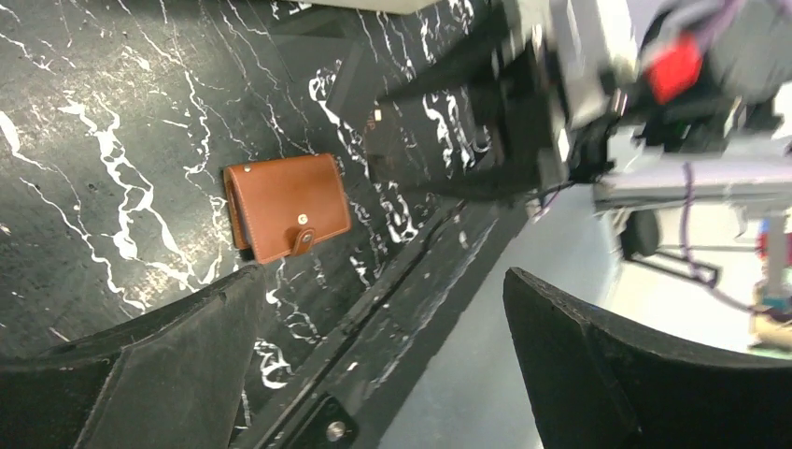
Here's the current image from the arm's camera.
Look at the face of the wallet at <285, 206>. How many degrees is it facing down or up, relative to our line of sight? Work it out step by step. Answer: Normal (right, down, forward): [0.70, -0.05, -0.71]
Result: 6° up
